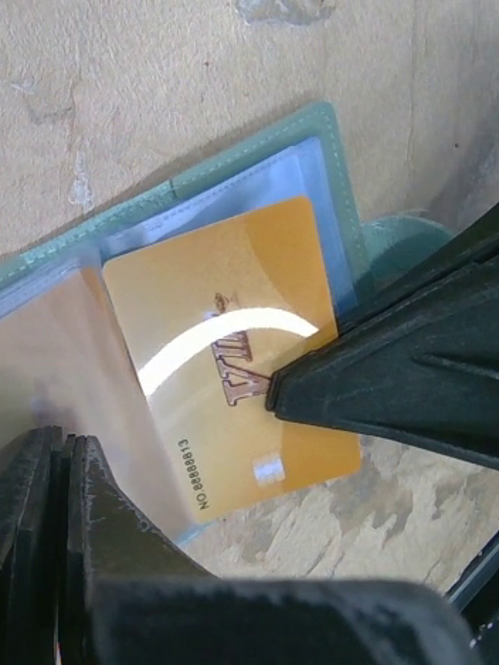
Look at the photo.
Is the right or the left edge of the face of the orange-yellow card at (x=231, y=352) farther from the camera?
the right edge
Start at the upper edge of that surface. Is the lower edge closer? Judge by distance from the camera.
no
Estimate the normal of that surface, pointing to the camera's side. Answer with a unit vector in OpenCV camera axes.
x=0.25, y=0.33, z=-0.91
